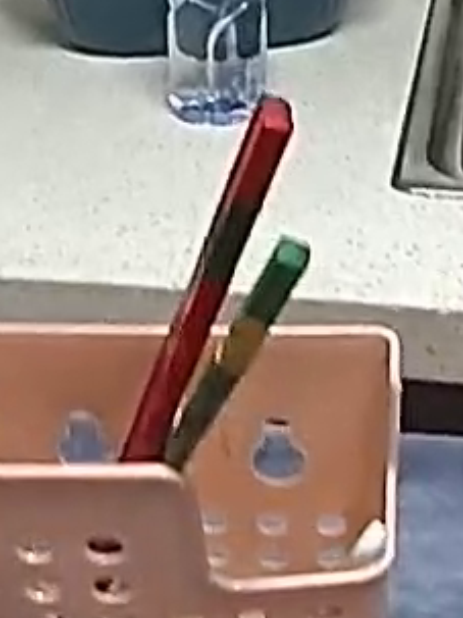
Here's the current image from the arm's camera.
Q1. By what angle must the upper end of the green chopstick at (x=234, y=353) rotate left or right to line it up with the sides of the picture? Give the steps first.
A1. Ends: upper (x=301, y=242); lower (x=167, y=465)
Result: turn it left by 31 degrees

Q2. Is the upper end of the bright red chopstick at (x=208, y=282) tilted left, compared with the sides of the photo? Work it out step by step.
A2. Ends: upper (x=283, y=99); lower (x=136, y=465)
Result: no

